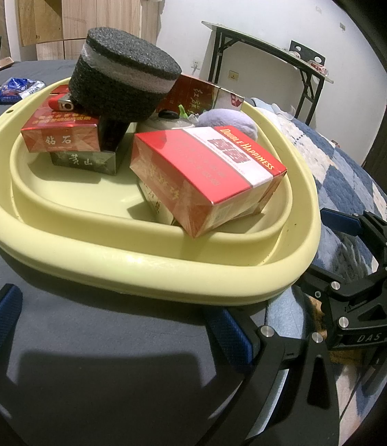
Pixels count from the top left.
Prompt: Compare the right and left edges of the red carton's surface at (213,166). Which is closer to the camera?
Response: Left

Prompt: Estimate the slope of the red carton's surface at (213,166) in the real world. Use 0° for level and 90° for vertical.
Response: 3 degrees

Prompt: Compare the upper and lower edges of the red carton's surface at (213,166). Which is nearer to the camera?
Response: Lower

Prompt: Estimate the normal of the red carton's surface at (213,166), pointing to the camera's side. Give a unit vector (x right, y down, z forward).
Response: (0.37, -0.60, -0.71)

